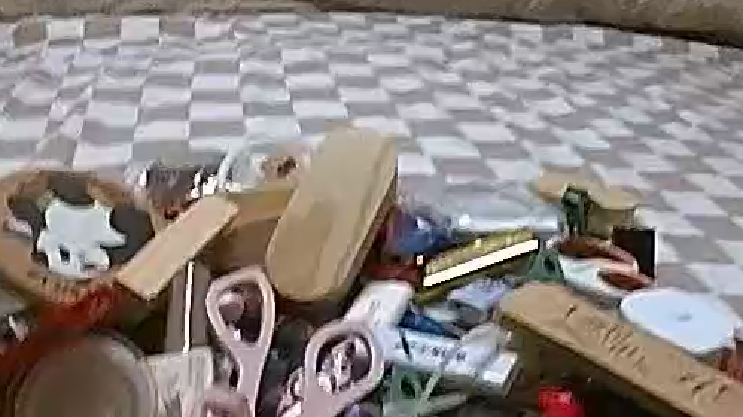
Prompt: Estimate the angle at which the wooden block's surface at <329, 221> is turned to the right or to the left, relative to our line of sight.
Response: 5° left.

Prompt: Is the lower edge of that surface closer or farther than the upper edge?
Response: Closer.

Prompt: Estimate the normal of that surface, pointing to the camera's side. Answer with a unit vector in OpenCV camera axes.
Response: [-0.03, -0.38, -0.92]

